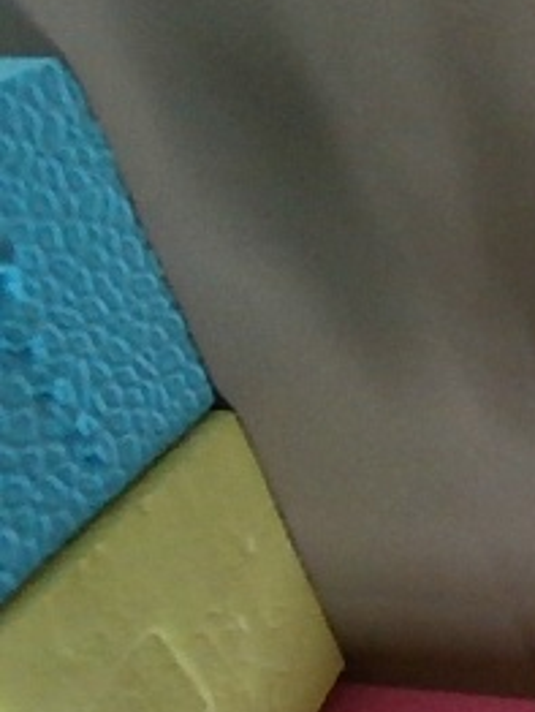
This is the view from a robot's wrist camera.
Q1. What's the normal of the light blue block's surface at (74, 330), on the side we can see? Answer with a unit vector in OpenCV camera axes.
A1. [0.81, -0.01, -0.59]

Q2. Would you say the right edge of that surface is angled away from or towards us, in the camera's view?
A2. away

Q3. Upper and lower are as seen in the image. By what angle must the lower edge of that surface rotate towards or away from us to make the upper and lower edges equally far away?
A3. turn it away from us by 2 degrees

